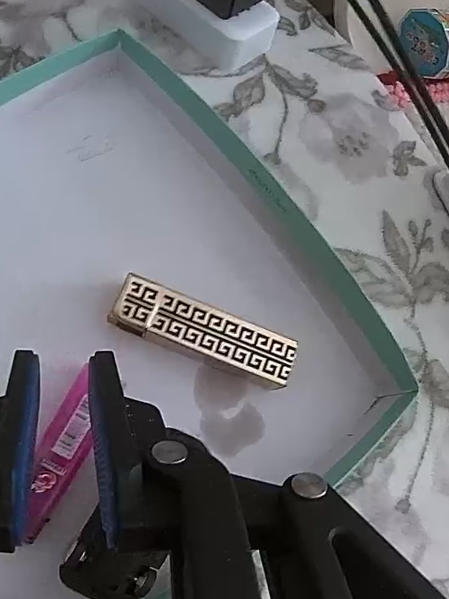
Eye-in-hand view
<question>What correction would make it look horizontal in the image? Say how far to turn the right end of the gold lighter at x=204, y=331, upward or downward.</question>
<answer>Turn it 22 deg up.</answer>
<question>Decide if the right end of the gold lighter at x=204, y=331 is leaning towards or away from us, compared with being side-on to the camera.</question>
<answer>Away.</answer>
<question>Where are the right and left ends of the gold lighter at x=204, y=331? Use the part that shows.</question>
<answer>x=292, y=366 and x=116, y=295</answer>
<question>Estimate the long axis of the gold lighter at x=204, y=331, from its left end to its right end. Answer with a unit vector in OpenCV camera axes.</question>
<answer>(0.92, 0.37, 0.16)</answer>
